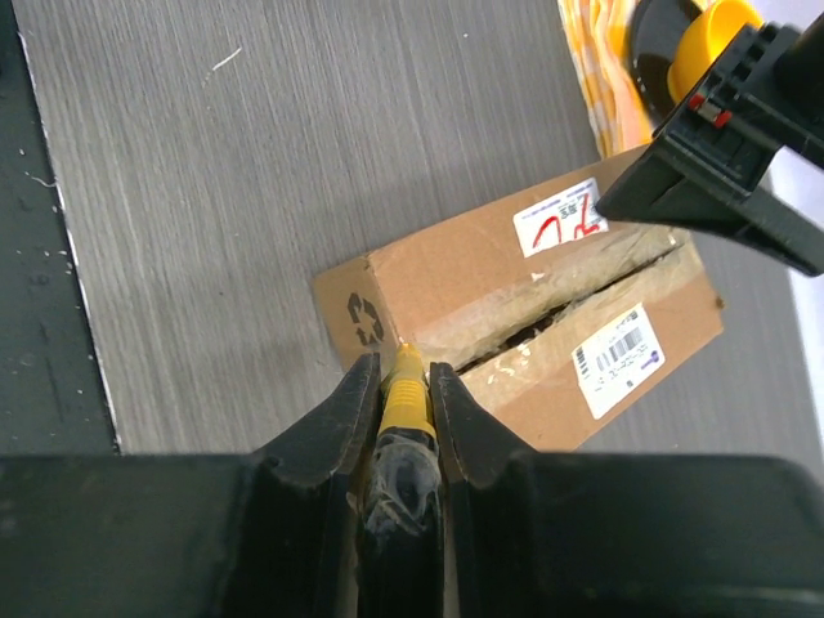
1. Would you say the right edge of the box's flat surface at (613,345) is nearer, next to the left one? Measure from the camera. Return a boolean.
false
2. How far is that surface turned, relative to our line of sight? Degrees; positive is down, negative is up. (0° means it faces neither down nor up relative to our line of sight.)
-5
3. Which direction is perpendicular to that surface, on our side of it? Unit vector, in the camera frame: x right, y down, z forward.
x=0.47, y=-0.11, z=-0.88
